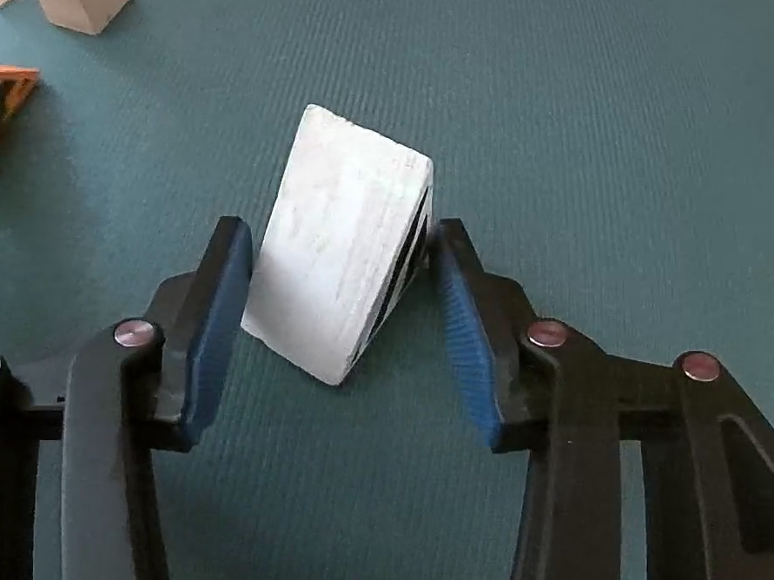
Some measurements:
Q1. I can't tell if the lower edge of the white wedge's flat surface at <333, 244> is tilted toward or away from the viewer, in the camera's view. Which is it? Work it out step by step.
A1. Normal (right, down, forward): [-0.35, 0.30, -0.89]
Result: Away from the viewer.

